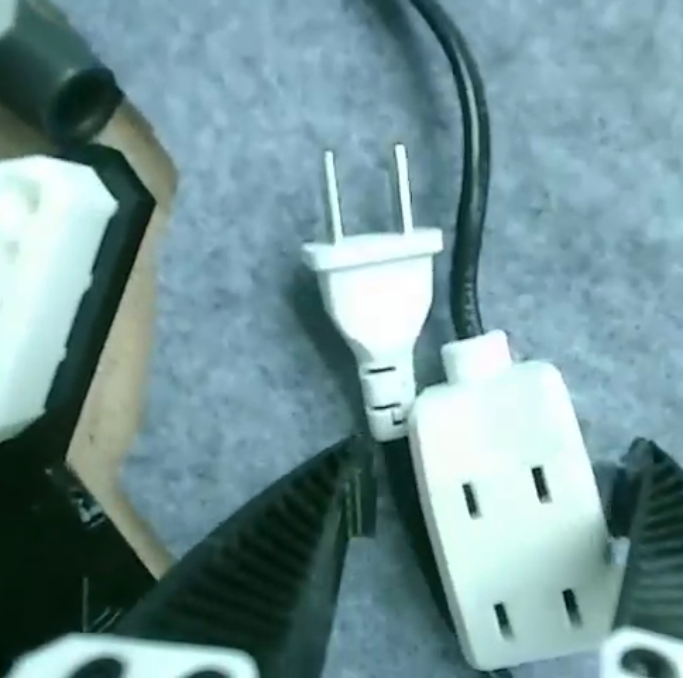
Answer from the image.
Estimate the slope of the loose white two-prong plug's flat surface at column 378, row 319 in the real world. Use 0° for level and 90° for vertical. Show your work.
Normal (right, down, forward): [0.07, 0.24, -0.97]
Up: [-0.26, 0.13, -0.96]
Result: 20°
